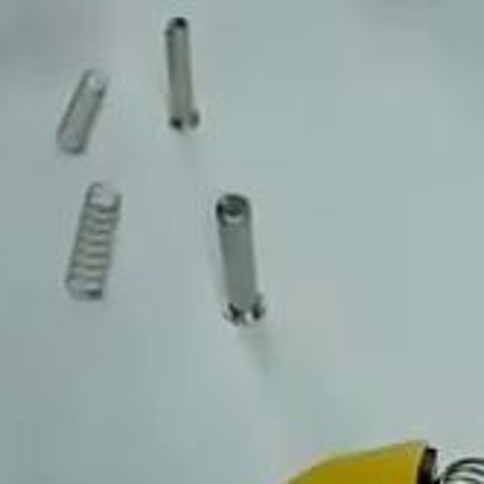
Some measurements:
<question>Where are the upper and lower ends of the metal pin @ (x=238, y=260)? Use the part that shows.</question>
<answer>(x=231, y=196) and (x=246, y=324)</answer>
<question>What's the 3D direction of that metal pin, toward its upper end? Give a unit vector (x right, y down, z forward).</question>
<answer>x=-0.06, y=-0.65, z=-0.76</answer>
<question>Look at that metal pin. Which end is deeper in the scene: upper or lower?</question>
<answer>The lower end.</answer>
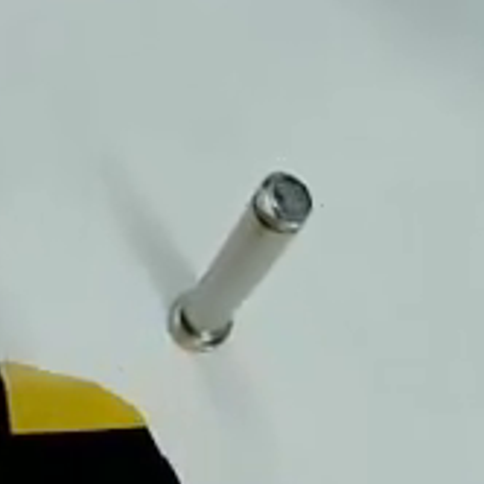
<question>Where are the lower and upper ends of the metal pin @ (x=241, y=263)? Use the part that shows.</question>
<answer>(x=179, y=343) and (x=298, y=180)</answer>
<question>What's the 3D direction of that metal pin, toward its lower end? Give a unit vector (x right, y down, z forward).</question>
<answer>x=-0.34, y=0.49, z=0.80</answer>
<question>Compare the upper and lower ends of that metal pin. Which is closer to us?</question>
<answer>The upper end.</answer>
